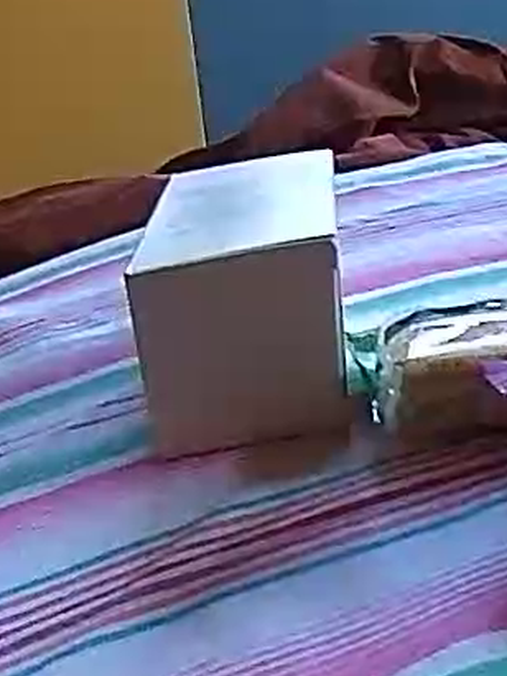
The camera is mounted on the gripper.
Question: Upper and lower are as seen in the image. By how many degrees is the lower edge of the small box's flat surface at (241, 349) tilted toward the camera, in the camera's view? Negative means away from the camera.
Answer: -22

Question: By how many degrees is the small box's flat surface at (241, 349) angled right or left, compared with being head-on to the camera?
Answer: 2° left

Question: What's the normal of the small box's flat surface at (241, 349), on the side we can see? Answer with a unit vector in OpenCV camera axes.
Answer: (-0.03, 0.36, -0.93)

